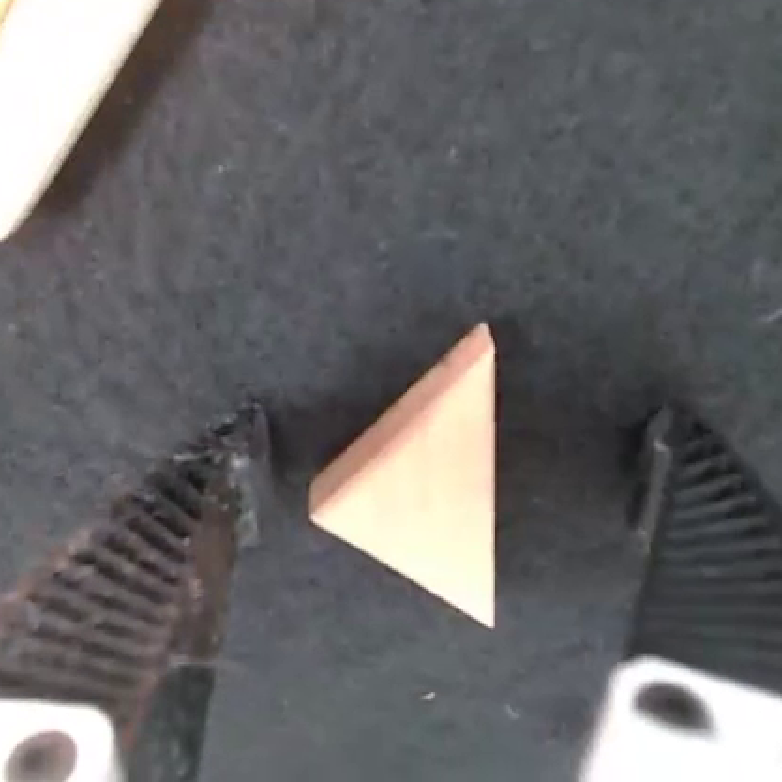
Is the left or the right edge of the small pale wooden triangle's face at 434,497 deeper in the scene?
Right

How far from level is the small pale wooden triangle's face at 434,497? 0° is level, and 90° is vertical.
4°

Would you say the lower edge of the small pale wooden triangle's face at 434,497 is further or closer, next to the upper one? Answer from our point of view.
Further

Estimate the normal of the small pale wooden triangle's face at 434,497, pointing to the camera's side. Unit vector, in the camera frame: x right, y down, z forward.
(0.09, 0.54, -0.84)

